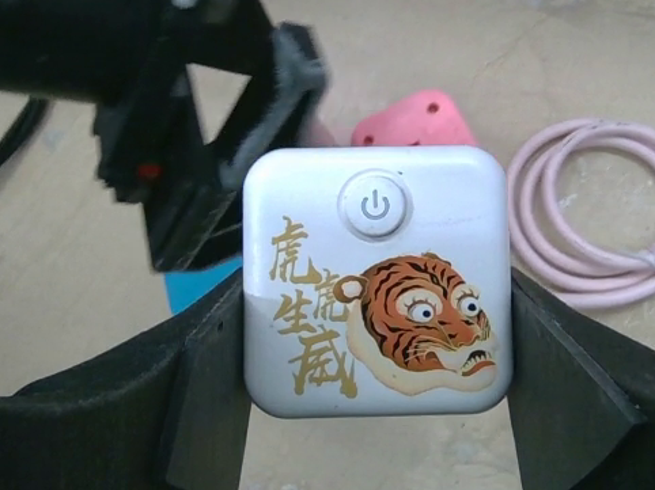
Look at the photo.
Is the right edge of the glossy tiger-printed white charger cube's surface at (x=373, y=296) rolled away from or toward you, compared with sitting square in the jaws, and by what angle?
away from me by 3 degrees
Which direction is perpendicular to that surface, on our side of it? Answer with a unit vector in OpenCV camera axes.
(-0.05, -0.07, -1.00)
